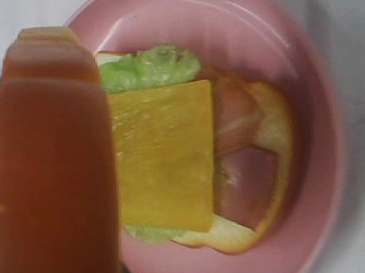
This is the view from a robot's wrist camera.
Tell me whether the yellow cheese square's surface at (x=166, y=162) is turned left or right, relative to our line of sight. Left
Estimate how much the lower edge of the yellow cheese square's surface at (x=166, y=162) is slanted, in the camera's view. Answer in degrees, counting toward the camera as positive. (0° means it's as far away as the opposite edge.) 2
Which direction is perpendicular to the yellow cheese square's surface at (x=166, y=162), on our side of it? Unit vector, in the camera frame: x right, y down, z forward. [-0.47, -0.07, -0.88]
